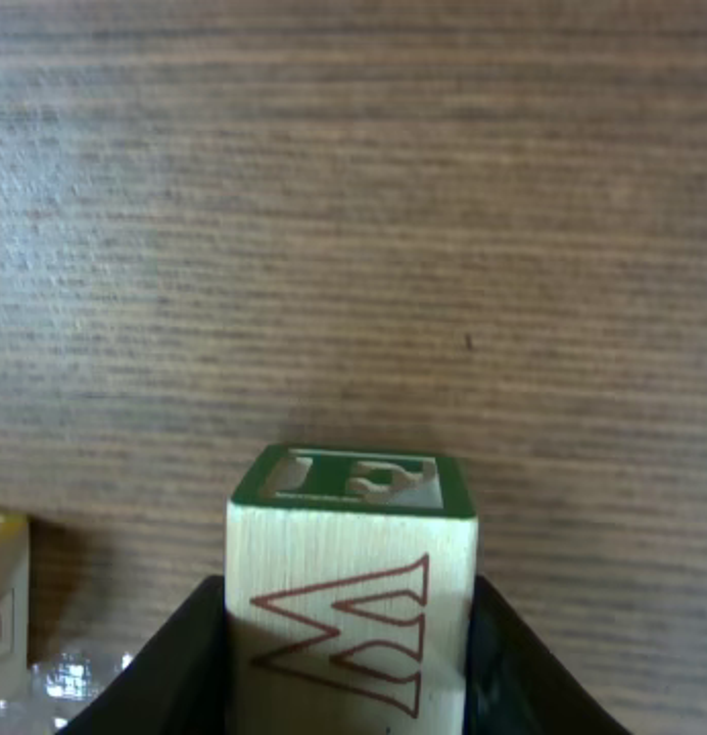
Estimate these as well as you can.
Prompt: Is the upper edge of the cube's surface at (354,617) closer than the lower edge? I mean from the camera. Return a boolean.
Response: true

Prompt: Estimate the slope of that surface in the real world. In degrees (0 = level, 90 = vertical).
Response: 3 deg

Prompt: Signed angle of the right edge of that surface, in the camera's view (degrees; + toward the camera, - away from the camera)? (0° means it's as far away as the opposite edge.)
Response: 2

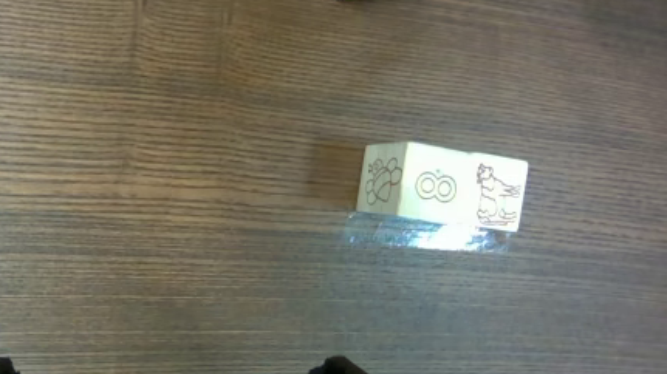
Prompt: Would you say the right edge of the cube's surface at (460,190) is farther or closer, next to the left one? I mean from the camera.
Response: farther

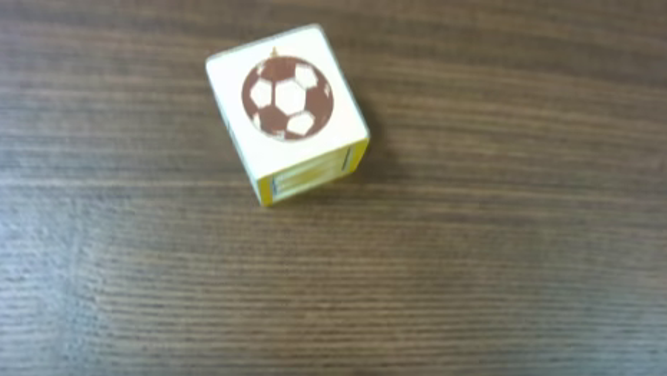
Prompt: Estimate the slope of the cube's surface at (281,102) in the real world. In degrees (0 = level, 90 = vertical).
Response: 0 deg

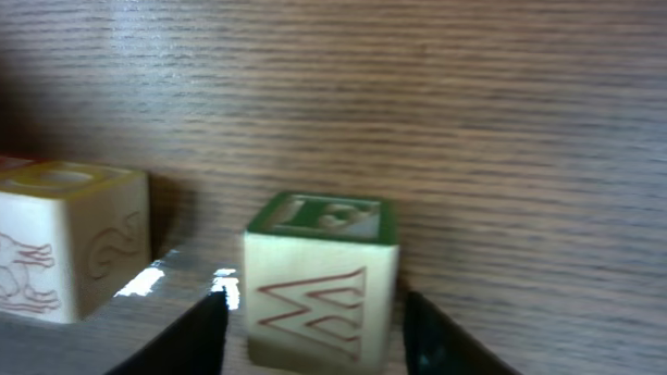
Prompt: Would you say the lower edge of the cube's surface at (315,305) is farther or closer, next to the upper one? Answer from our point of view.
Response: farther

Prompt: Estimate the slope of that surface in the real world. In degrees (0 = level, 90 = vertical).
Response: 2 deg

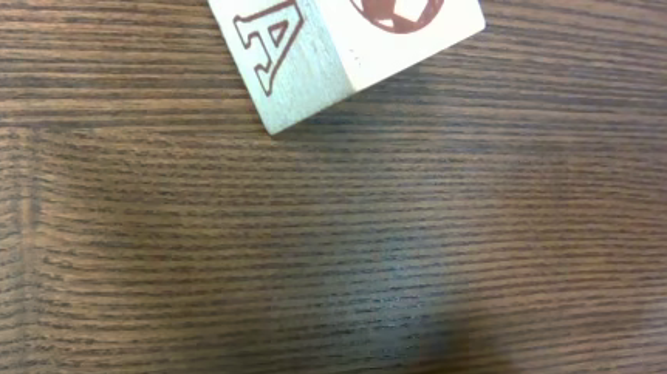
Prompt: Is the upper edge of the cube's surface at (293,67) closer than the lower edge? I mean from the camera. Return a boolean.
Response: true

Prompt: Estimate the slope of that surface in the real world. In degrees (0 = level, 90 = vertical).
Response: 89 deg

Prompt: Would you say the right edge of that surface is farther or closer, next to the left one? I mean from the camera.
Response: closer

